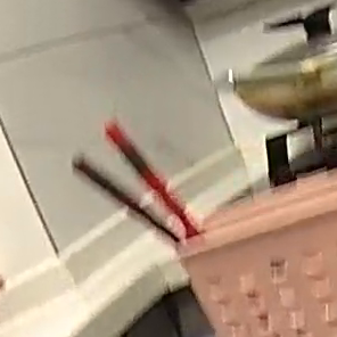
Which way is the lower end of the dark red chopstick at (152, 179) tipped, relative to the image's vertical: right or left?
Right

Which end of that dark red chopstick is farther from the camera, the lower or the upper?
Upper

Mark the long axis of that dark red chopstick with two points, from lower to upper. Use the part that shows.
(198, 237) and (107, 123)

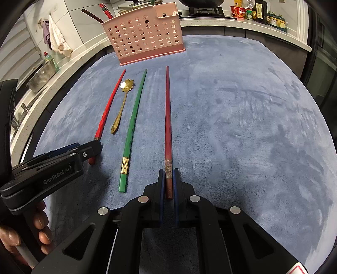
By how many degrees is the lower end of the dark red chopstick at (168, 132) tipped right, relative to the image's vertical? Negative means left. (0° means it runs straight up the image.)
1

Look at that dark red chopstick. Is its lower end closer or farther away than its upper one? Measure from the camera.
Closer

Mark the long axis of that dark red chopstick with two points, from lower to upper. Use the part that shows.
(169, 199) and (167, 65)

